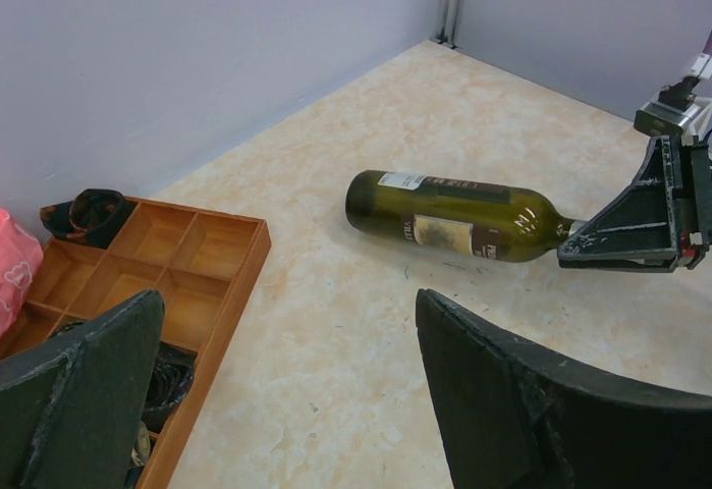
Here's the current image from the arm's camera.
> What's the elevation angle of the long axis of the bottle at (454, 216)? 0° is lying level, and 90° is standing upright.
11°.
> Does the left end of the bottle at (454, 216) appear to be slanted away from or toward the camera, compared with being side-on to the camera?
Away.
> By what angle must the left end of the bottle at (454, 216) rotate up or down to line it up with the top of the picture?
Turn it 11° down.
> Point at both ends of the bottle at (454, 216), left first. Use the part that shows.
(346, 196) and (579, 239)
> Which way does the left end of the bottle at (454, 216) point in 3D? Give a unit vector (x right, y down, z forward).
x=-0.88, y=-0.22, z=0.42
